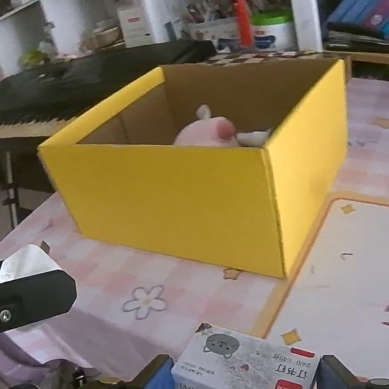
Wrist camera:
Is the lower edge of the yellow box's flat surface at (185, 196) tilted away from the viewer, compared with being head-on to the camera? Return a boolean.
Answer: true
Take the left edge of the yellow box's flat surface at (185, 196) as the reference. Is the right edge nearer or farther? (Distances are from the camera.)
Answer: nearer
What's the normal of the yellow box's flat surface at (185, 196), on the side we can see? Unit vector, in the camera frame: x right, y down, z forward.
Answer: [-0.48, 0.57, -0.66]
